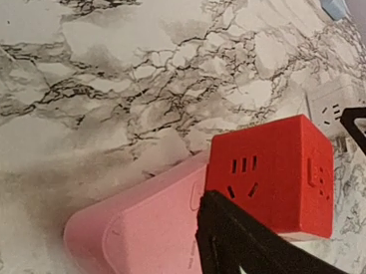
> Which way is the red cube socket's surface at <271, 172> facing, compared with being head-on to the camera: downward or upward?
up
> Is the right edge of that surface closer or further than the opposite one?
closer
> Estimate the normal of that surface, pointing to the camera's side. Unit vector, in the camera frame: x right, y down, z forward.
(-0.60, -0.34, -0.73)
